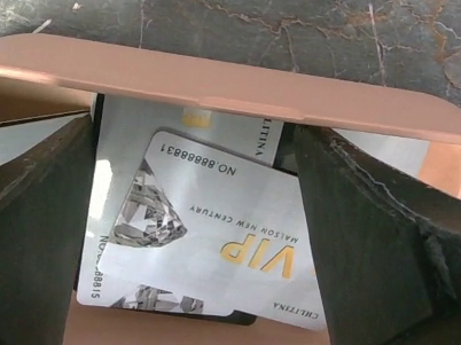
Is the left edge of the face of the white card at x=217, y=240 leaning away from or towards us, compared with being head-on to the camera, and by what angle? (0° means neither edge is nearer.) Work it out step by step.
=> Normal (right, down, forward): x=0.09, y=0.49, z=-0.87
Result: towards by 5°
